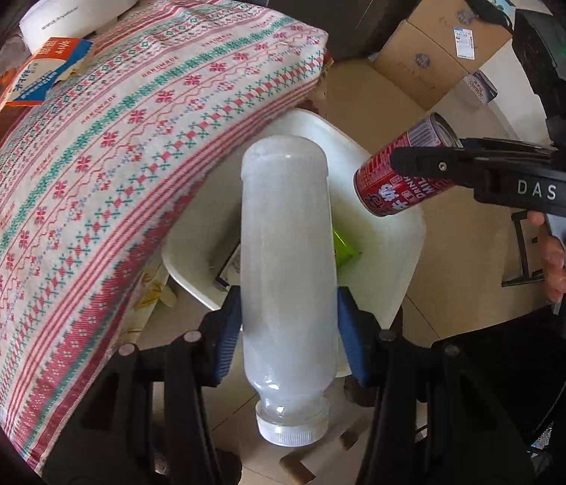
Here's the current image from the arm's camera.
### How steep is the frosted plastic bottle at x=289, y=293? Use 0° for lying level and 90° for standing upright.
1 deg

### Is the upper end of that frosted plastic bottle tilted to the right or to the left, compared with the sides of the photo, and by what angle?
To the left by 1 deg

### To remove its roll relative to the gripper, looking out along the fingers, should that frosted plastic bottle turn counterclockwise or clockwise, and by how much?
Turn it clockwise by 1 deg

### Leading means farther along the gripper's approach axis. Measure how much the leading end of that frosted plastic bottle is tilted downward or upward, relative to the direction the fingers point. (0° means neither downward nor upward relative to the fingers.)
Upward by 61 deg

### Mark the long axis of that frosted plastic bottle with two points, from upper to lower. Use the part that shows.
x=287, y=135 and x=292, y=447

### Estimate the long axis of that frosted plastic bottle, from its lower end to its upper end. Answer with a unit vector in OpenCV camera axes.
[-0.01, -0.98, 0.21]

